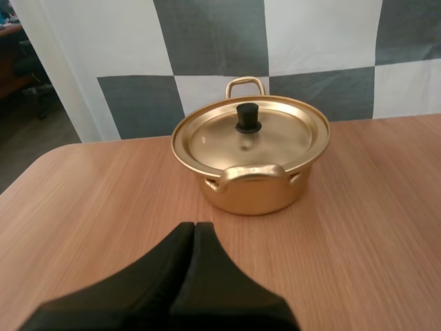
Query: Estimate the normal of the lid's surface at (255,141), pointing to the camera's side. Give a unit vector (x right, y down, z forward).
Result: (-0.09, -0.81, -0.58)
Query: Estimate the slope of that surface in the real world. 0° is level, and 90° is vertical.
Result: 2°
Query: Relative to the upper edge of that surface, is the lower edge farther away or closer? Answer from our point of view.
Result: closer
